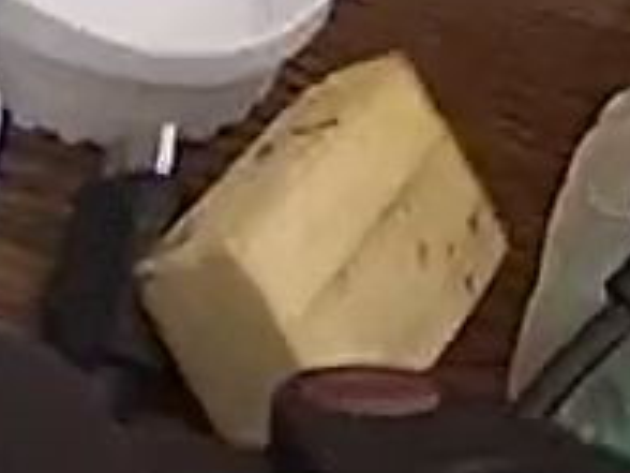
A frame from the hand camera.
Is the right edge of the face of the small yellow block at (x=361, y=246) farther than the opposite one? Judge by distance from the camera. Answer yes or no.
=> Yes
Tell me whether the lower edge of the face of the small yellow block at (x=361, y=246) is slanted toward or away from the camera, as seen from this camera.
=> Toward the camera
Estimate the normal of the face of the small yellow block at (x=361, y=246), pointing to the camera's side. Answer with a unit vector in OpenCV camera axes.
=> (0.69, -0.24, -0.69)
